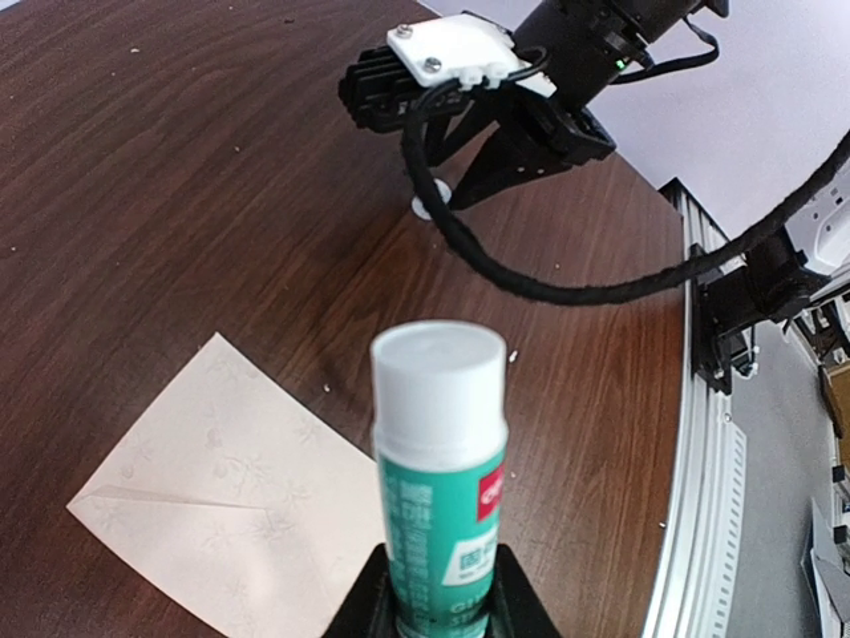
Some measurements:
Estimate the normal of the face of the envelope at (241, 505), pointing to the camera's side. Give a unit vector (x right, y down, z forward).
[0.43, -0.41, -0.80]
